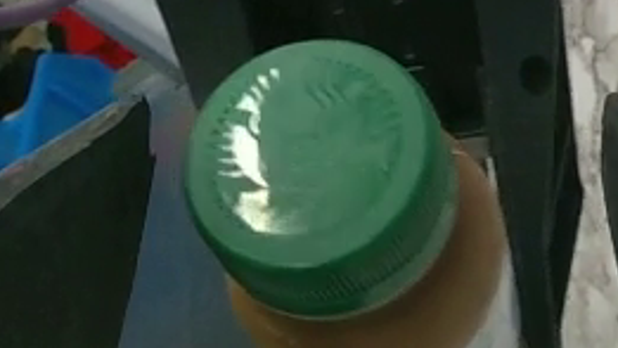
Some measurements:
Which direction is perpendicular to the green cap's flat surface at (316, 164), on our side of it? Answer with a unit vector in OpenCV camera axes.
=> x=-0.27, y=-0.40, z=-0.88
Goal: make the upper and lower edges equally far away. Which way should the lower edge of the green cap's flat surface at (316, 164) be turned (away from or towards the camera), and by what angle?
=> turn it 25° away from the camera
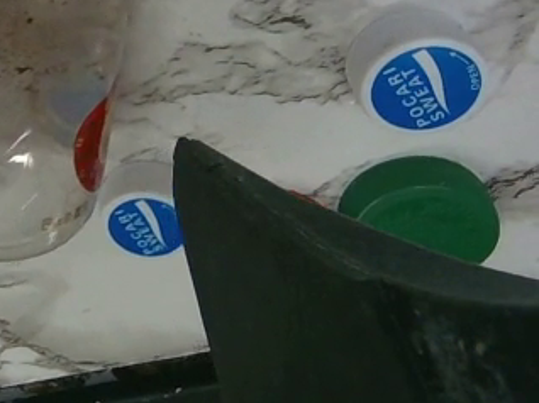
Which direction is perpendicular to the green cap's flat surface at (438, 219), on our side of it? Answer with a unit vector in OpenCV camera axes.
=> x=0.09, y=0.60, z=-0.80
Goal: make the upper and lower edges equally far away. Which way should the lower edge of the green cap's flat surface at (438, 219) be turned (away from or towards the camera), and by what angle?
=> turn it 39° towards the camera
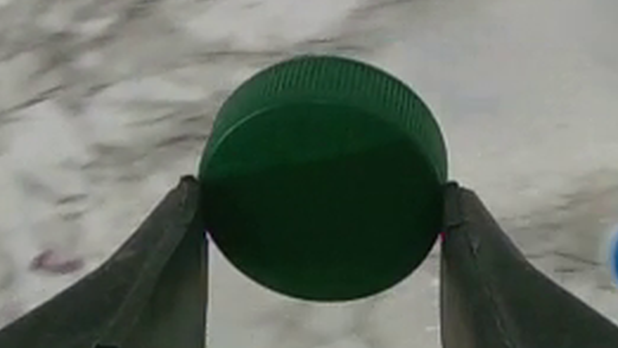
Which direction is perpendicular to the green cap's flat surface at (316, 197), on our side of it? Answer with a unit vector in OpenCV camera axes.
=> x=-0.10, y=0.46, z=-0.88
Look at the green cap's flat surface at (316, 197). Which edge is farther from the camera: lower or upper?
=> lower
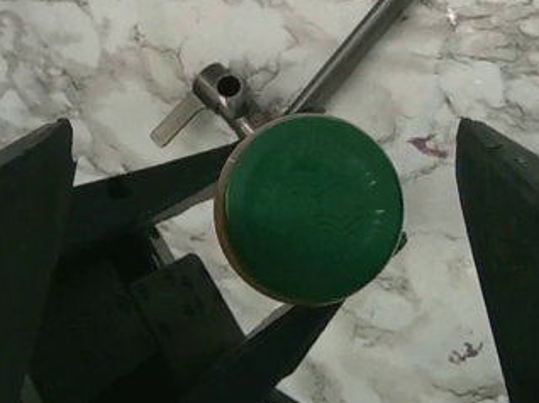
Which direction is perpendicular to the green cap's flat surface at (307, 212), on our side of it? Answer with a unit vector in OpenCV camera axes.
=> x=0.00, y=0.06, z=-1.00
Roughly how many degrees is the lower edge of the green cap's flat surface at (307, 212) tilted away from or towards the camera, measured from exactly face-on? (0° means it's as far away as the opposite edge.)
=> 5° away
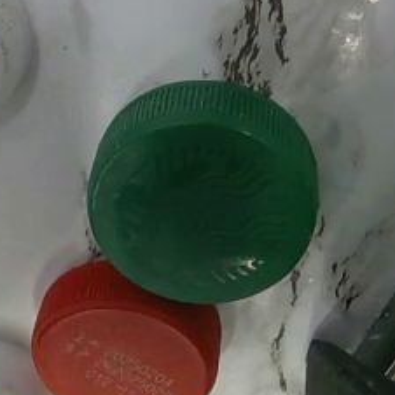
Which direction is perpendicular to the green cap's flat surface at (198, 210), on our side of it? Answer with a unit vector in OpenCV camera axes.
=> x=-0.09, y=0.55, z=-0.83
